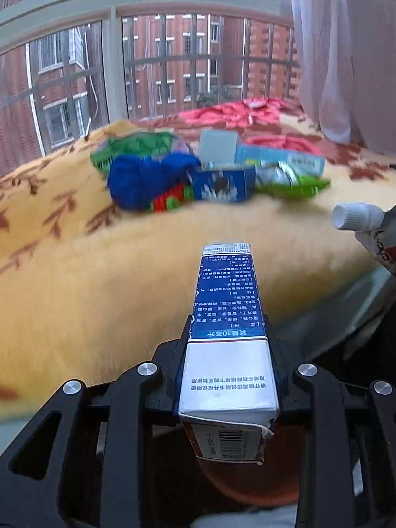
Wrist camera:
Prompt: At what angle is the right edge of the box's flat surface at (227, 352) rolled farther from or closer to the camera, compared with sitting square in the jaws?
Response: 3 degrees closer to the camera

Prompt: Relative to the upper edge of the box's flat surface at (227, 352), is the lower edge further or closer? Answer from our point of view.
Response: Closer

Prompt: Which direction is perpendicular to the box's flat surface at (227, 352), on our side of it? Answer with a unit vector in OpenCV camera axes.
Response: x=-0.09, y=-0.87, z=-0.48

